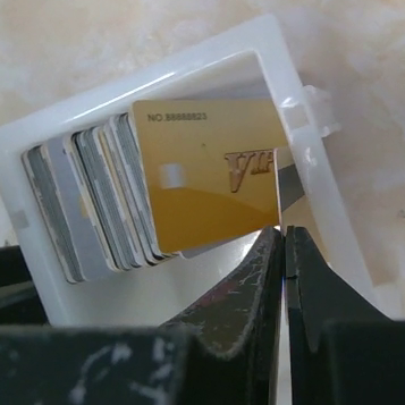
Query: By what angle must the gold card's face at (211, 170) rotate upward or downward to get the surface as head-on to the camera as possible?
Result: Turn it 5 degrees down.
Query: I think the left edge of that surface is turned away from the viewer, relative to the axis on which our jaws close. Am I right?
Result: No.
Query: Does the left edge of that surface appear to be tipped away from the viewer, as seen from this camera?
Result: No.
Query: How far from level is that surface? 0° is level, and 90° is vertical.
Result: 40 degrees.
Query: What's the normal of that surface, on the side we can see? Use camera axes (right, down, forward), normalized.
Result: x=0.30, y=-0.02, z=-0.95
